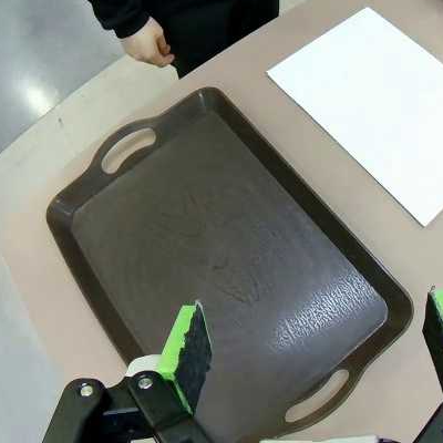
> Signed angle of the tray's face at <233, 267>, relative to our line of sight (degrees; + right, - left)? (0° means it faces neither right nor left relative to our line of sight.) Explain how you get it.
Normal (right, down, forward): [-0.19, -0.29, -0.94]
Result: -10
